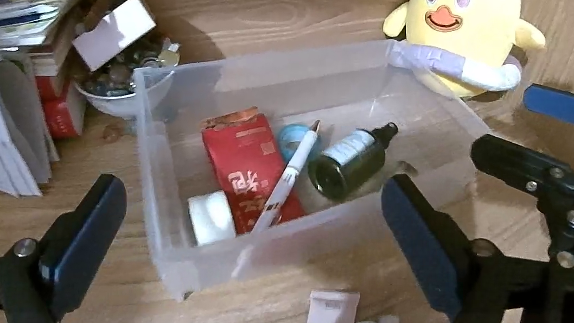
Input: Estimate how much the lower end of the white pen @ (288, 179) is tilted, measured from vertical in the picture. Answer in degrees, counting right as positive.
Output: -28
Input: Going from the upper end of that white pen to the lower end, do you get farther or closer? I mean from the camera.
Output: closer
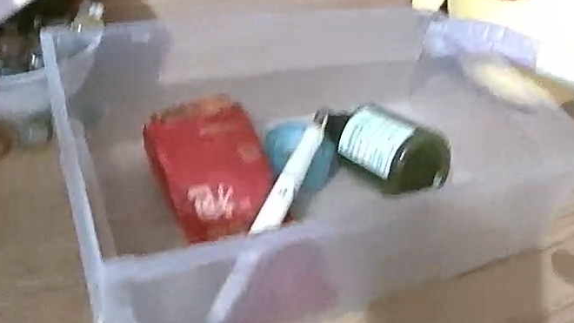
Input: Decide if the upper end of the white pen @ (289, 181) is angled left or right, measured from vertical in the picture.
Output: right
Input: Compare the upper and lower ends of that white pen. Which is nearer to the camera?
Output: lower
